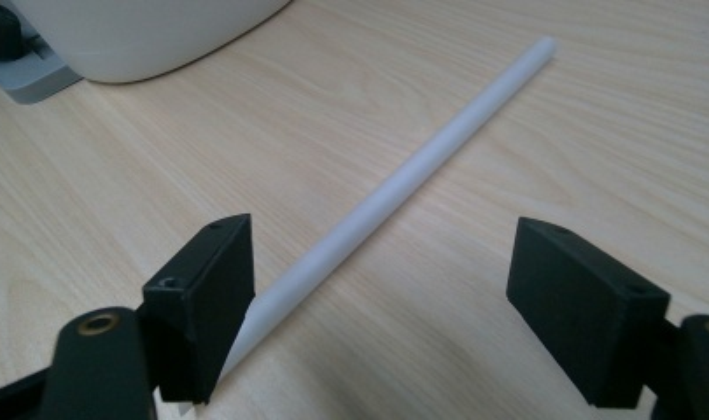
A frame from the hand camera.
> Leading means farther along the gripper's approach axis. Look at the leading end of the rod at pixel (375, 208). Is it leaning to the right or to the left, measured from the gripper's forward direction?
to the right
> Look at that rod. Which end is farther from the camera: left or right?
the right end
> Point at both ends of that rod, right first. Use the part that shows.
(554, 41) and (209, 364)
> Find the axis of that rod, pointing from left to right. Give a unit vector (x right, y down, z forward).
(0.68, -0.62, 0.38)
